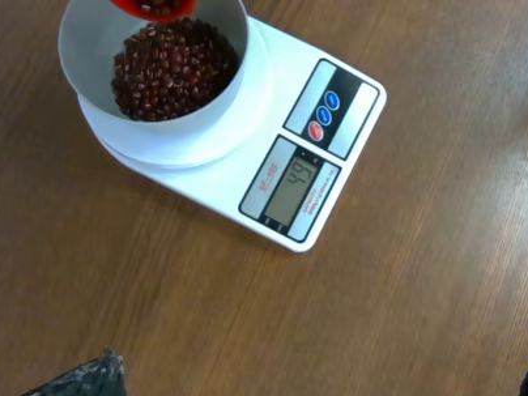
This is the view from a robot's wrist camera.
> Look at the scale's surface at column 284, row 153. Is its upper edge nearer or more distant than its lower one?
More distant
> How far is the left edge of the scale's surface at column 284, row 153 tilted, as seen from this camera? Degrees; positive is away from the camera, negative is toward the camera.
-2
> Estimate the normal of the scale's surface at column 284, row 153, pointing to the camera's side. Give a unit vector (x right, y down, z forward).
x=-0.01, y=-0.21, z=-0.98
